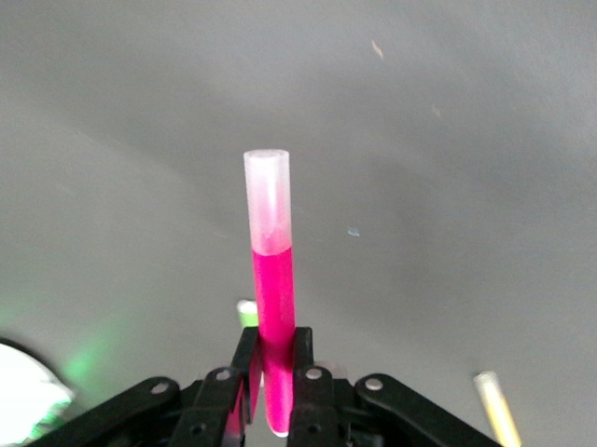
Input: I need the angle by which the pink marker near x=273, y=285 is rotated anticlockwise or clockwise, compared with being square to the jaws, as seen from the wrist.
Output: 0°
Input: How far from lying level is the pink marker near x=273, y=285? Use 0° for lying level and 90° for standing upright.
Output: 11°
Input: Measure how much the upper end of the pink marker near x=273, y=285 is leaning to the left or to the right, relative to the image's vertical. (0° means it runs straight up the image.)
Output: left by 3°
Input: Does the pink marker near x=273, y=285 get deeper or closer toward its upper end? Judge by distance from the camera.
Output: closer
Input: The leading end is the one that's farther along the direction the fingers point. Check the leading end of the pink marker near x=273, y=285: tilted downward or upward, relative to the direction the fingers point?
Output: down
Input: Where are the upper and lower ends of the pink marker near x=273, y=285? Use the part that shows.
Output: x=267, y=150 and x=281, y=436
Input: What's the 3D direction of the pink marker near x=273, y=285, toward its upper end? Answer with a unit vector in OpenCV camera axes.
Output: [-0.02, -0.93, -0.38]
